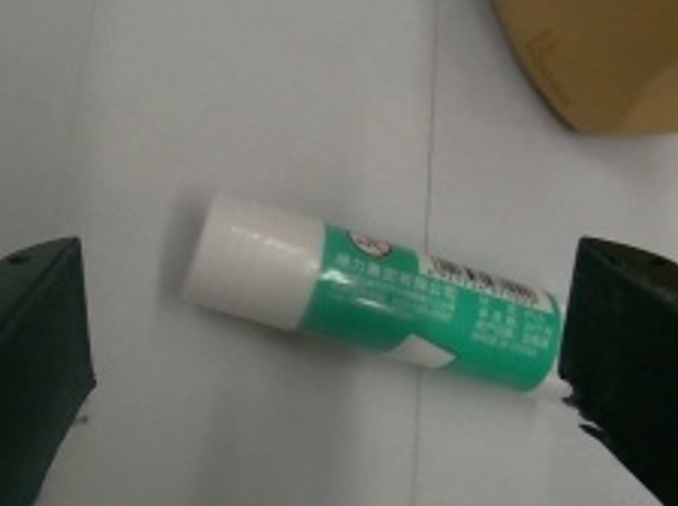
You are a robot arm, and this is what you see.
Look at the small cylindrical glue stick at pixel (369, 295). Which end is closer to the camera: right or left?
The left end.
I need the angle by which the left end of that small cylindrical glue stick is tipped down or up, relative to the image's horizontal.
17° up.
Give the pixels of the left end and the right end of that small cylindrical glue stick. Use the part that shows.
(197, 242) and (557, 352)
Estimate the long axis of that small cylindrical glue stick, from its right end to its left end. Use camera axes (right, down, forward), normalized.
(-0.93, -0.29, -0.22)
